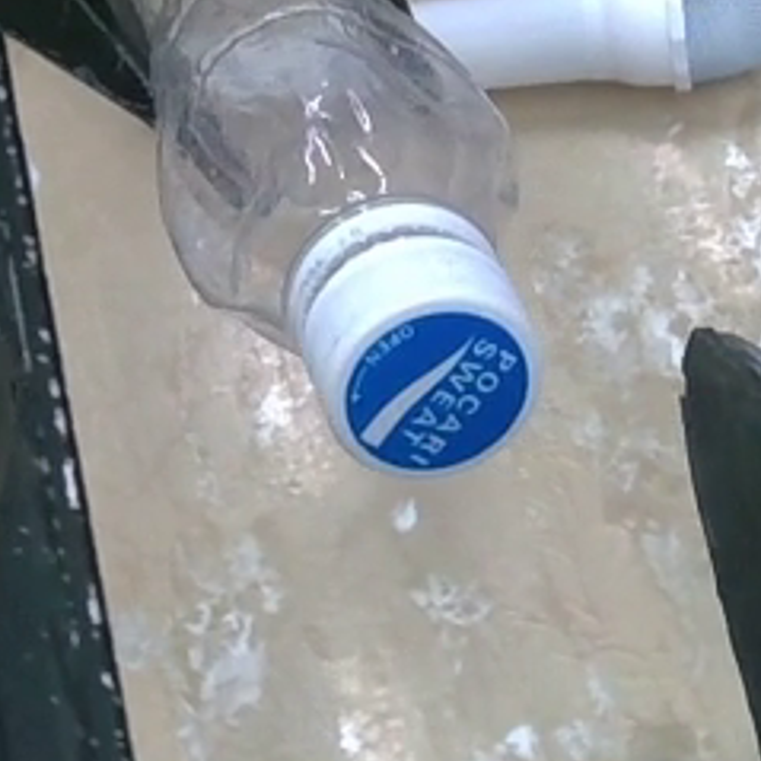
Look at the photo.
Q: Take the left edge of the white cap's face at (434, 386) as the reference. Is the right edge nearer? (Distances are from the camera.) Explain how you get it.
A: Normal (right, down, forward): [0.17, 0.49, -0.86]
Result: no
